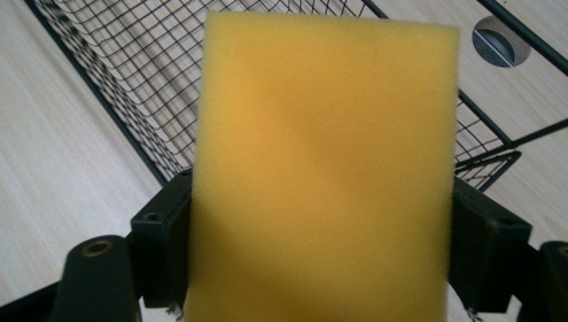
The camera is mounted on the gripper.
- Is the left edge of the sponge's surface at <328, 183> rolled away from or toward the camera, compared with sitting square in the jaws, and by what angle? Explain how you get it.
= Normal (right, down, forward): [0.01, 0.06, -1.00]
Line between the fingertips: [1.00, 0.01, 0.01]
Result: 0°.
